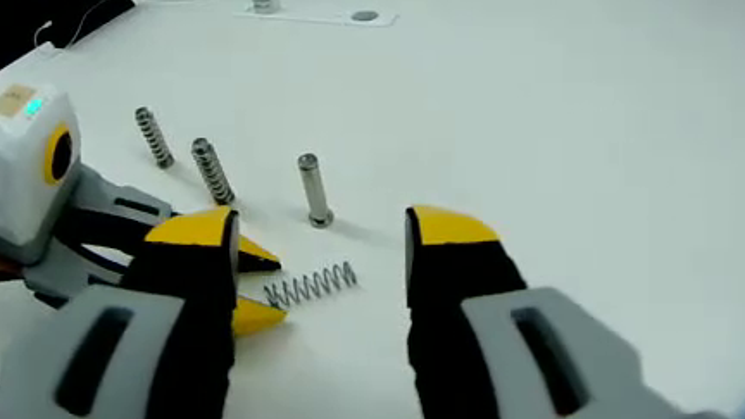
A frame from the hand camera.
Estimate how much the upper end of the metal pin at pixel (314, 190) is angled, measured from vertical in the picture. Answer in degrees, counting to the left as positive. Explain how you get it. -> Ends: upper (305, 154); lower (323, 227)
Result: 14
